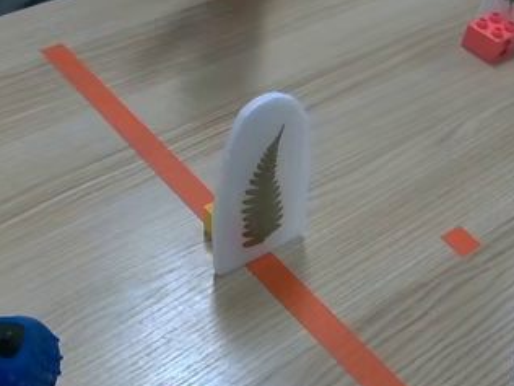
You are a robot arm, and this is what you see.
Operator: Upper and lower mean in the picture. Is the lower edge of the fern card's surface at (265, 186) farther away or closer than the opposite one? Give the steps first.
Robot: Normal (right, down, forward): (0.58, 0.55, -0.60)
Result: farther away
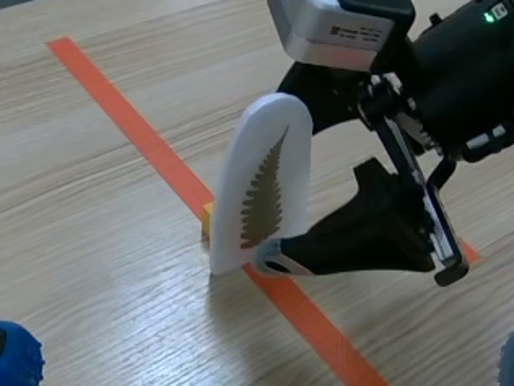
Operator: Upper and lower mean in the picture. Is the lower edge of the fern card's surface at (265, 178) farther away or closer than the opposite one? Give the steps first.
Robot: Normal (right, down, forward): (0.41, 0.64, -0.66)
Result: farther away
